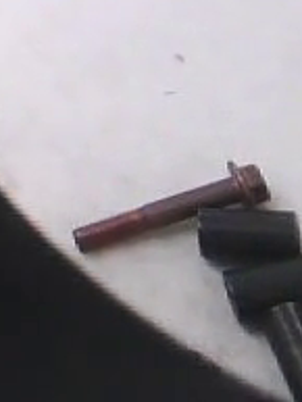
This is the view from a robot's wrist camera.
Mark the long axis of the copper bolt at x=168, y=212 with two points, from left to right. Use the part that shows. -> x=77, y=244 and x=263, y=178
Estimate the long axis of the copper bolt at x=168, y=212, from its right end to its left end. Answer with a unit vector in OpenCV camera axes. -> (-0.93, 0.37, 0.03)
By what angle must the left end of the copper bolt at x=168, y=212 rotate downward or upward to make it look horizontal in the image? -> turn it 19° upward
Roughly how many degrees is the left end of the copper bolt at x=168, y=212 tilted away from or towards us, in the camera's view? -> 1° away from us
